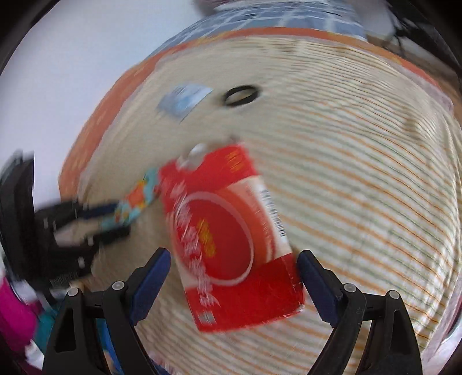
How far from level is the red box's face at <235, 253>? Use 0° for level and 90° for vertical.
3 deg
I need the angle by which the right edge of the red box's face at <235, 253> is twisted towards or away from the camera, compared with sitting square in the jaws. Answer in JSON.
{"direction": "towards", "degrees": 18}
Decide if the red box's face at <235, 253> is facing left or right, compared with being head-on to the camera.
Left
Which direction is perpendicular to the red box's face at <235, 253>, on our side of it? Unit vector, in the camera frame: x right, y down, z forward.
x=-0.31, y=-0.32, z=-0.90
